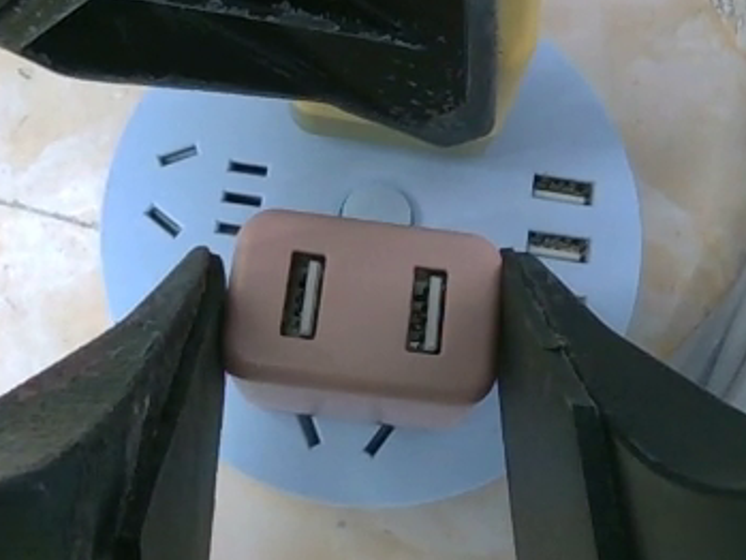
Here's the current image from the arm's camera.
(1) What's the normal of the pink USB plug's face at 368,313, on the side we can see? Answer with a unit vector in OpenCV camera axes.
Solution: x=0.01, y=-0.32, z=-0.95
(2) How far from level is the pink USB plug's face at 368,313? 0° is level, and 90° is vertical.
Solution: 18°.
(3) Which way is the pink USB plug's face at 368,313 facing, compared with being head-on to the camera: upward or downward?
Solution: Up.
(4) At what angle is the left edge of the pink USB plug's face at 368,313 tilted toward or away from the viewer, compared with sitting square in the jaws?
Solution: Toward by 1°.
